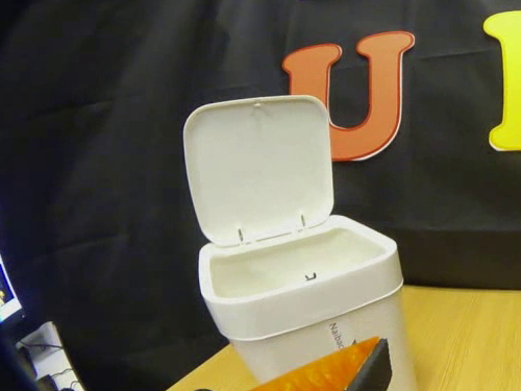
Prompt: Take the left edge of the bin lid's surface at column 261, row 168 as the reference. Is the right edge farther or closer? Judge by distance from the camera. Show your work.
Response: Normal (right, down, forward): [0.26, 0.21, -0.94]
Result: Farther.

